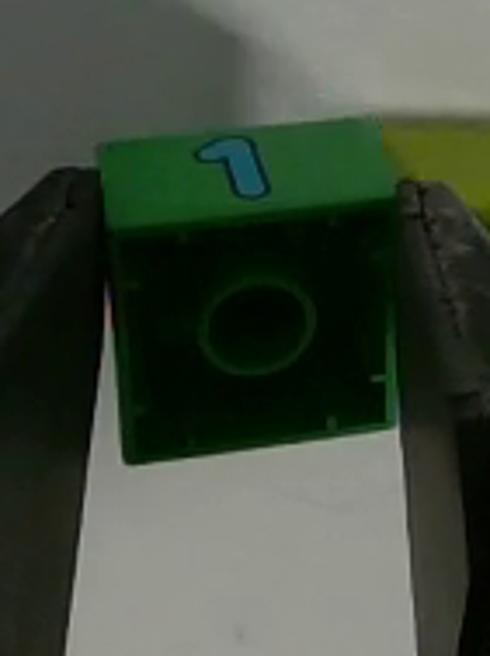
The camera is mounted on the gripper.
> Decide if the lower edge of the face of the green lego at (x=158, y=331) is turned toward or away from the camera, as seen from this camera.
away
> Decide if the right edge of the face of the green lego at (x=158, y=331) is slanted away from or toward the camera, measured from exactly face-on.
away
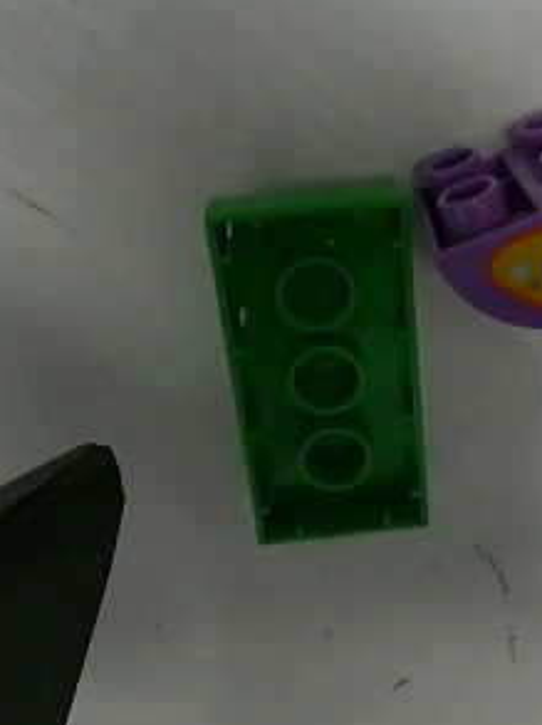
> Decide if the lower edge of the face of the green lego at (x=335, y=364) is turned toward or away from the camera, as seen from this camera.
away
